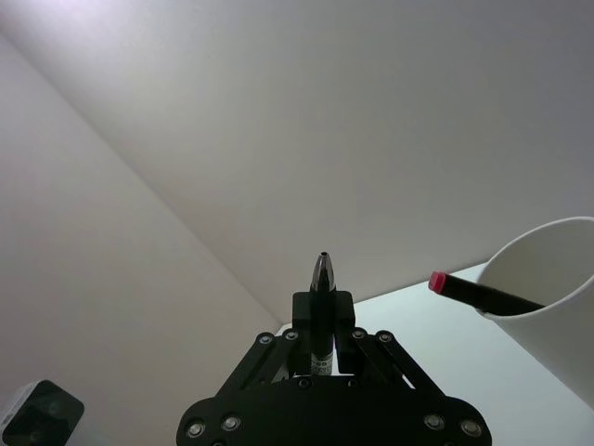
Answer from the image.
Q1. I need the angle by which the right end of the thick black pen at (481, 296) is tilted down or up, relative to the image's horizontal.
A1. down by 16°

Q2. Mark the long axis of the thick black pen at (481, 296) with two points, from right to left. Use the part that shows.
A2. (540, 313) and (429, 281)

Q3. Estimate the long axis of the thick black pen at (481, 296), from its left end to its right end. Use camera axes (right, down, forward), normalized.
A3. (0.96, 0.27, -0.08)

